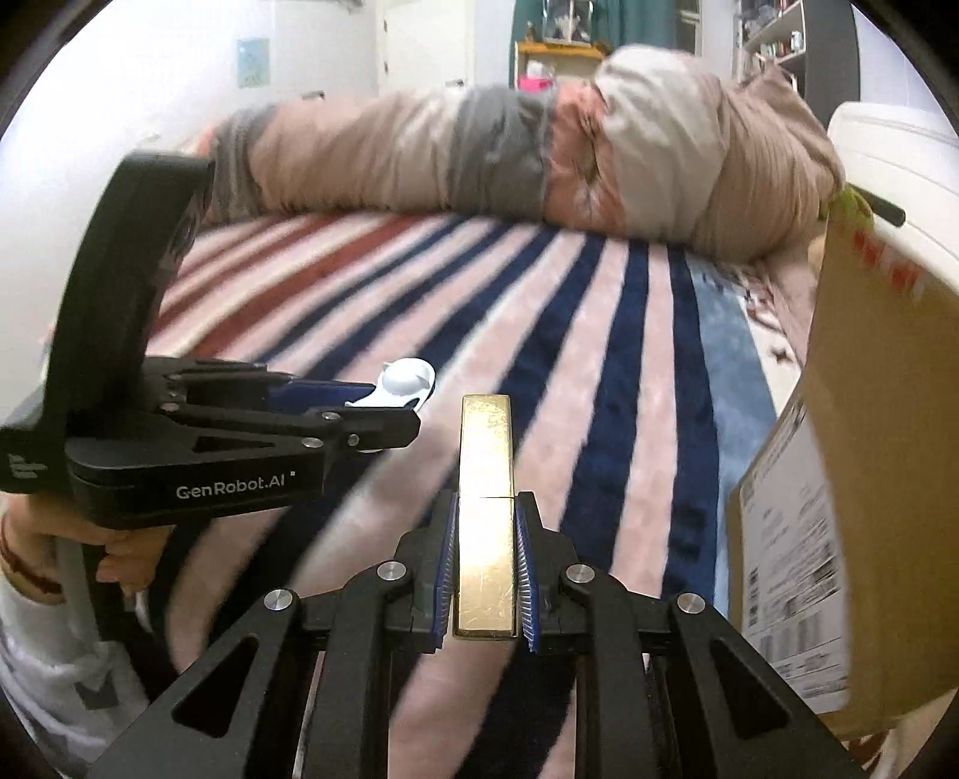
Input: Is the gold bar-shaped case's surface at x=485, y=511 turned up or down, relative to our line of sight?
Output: Up.
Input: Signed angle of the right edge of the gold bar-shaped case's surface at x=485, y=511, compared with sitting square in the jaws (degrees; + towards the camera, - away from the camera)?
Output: 8
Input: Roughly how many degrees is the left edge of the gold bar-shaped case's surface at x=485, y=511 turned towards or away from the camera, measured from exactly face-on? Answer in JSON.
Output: {"direction": "away", "degrees": 8}
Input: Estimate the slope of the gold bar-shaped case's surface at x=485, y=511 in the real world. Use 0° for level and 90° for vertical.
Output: 13 degrees.
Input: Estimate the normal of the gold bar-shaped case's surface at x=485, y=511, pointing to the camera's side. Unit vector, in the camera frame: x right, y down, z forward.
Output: x=-0.14, y=-0.63, z=-0.76
